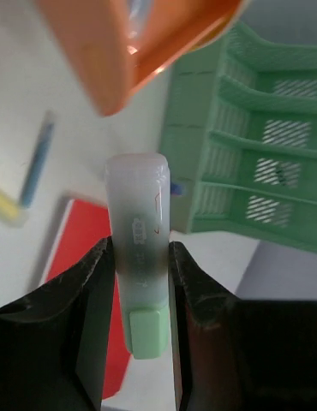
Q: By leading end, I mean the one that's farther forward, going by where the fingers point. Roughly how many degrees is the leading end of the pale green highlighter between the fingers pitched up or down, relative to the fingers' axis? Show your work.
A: Ends: upper x=134, y=153; lower x=149, y=359
Axis, lower to upper (right, down, forward): x=-0.04, y=-0.90, z=-0.44
Fingers: x=0.00, y=-0.77, z=0.64
Result: Up by 66 degrees.
